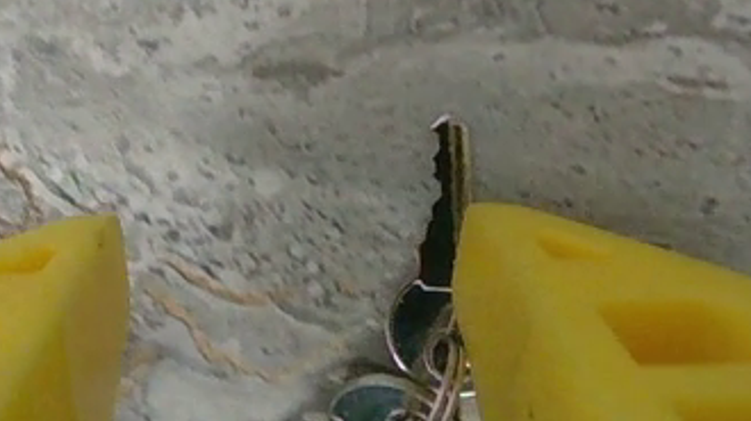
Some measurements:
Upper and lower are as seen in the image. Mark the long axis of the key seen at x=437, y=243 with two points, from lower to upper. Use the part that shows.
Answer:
x=403, y=372 and x=469, y=122
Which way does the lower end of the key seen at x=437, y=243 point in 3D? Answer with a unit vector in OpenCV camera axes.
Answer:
(-0.24, 0.88, 0.42)
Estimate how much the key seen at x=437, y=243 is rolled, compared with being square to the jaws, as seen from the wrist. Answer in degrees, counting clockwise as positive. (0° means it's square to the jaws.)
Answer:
14
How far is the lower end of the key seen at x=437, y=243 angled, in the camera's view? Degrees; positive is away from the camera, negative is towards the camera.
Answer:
26
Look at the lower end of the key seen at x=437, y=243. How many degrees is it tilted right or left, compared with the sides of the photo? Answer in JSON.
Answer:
{"direction": "left", "degrees": 15}
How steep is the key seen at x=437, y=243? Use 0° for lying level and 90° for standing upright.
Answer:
0°.
